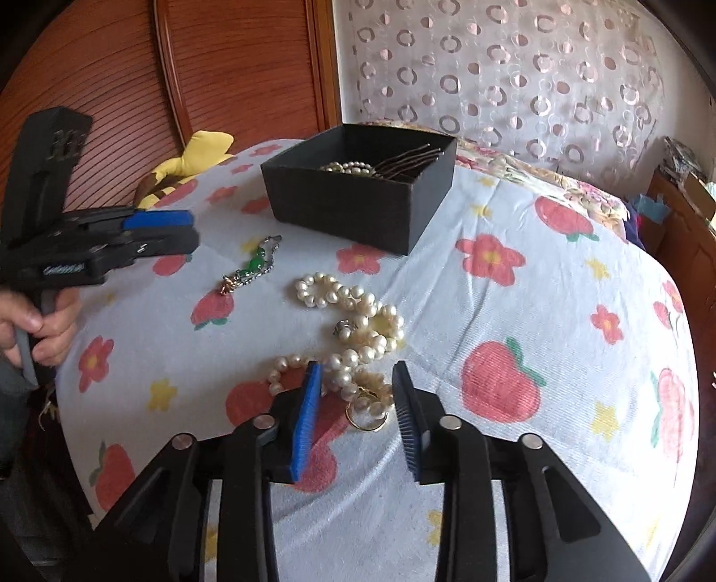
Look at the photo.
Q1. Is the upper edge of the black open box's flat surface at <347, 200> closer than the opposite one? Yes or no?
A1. yes

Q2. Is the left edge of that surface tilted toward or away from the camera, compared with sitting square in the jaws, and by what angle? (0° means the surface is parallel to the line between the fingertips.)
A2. away from the camera by 30 degrees

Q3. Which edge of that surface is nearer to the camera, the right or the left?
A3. the right edge

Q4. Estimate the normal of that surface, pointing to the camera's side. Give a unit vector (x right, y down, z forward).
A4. (-0.49, 0.68, -0.55)

